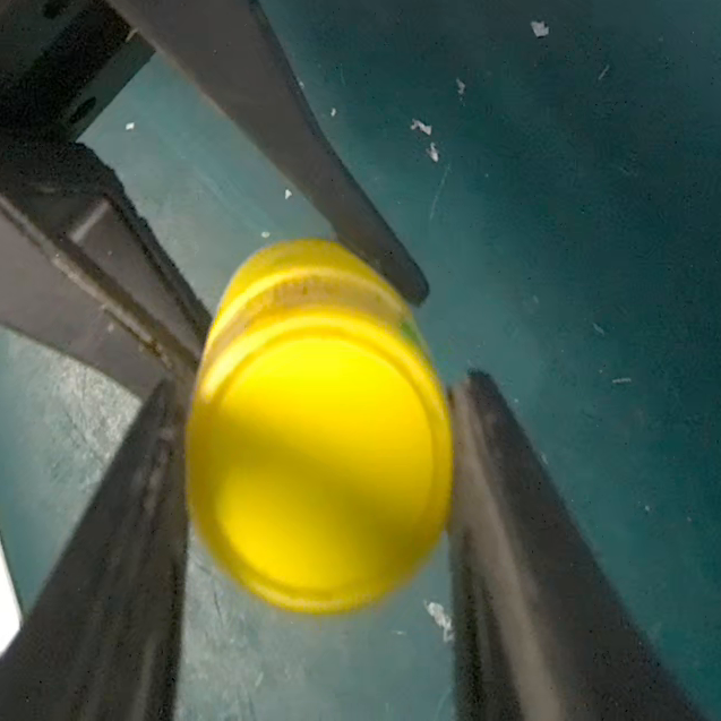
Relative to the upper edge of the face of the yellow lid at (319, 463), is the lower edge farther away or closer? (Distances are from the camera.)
farther away

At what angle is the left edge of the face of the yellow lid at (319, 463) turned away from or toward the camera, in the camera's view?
toward by 1°

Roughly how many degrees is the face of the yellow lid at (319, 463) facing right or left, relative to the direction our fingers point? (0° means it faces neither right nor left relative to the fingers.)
right by 1°

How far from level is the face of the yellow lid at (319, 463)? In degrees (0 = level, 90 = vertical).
24°

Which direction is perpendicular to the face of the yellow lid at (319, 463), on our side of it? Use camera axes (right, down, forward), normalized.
(0.07, 0.41, -0.91)

